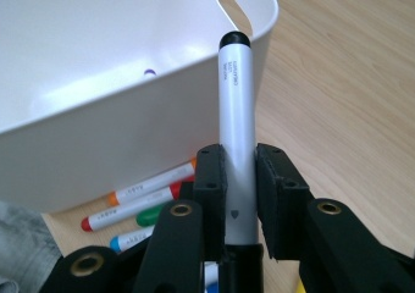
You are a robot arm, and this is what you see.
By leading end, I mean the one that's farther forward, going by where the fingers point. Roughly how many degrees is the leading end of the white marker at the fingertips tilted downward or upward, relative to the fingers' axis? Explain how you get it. Ends: upper (235, 32); lower (242, 244)
Axis, lower to upper (right, down, forward): [0.00, -0.97, 0.24]
Fingers: [0.02, -0.31, 0.95]
Result: Upward by 58 deg
